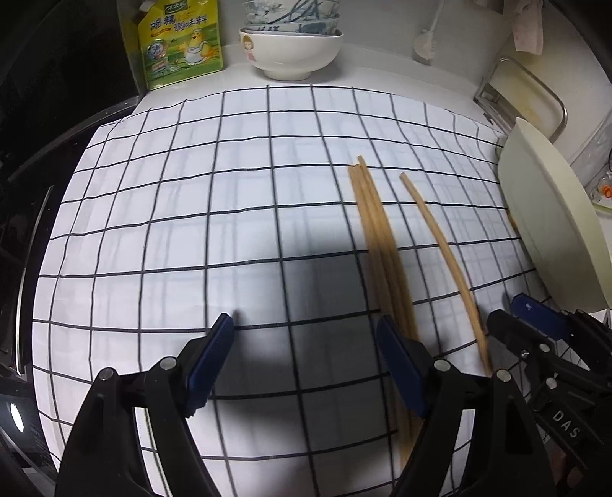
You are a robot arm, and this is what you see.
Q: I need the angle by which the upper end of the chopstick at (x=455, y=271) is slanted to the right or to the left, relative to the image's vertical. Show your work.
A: Ends: upper (x=401, y=173); lower (x=490, y=376)
Result: To the left by 24°.
